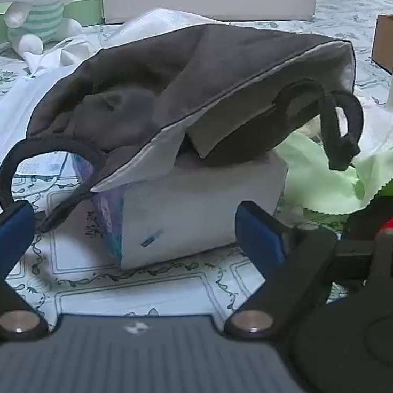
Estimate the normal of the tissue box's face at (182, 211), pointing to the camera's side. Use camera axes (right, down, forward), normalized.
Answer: [0.40, 0.59, -0.70]
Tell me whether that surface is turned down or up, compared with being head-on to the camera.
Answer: down
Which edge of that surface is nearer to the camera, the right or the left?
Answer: the left edge
